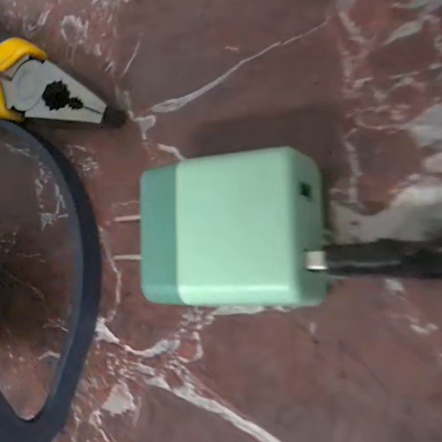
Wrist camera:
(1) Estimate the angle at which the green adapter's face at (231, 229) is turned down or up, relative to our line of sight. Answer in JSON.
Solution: {"direction": "up", "degrees": 6}
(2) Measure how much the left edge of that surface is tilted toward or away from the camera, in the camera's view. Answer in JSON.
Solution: {"direction": "away", "degrees": 21}
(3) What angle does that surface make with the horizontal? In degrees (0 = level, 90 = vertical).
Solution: 4 degrees
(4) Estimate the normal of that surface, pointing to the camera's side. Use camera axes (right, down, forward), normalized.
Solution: (-0.38, -0.11, -0.92)
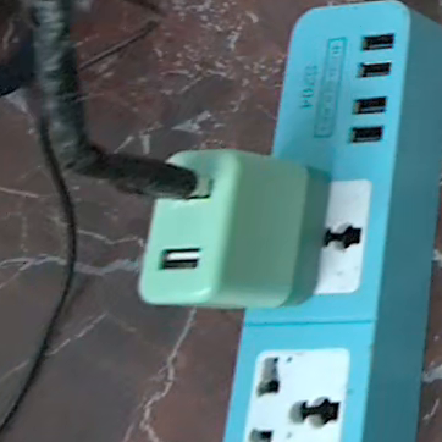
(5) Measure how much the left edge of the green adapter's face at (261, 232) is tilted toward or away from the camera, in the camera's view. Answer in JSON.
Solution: {"direction": "toward", "degrees": 51}
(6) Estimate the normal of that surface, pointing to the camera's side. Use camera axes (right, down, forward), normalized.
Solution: (0.75, 0.04, -0.66)
